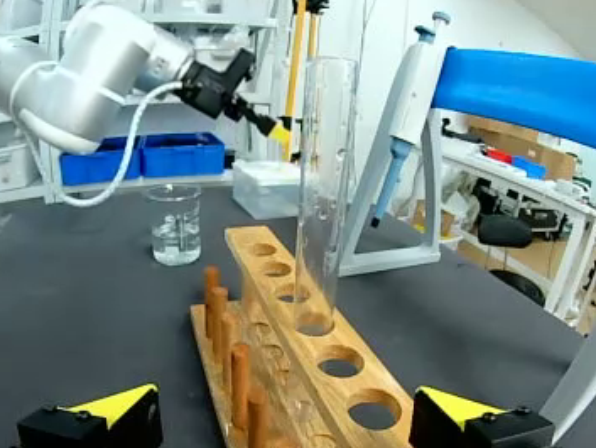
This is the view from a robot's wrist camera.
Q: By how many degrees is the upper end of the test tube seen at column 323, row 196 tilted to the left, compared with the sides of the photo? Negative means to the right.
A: -5
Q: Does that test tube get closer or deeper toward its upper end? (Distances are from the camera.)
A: Closer
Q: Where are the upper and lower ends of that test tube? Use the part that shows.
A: column 334, row 57 and column 308, row 335
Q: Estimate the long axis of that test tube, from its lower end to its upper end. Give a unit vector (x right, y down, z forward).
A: (0.07, -0.94, -0.34)
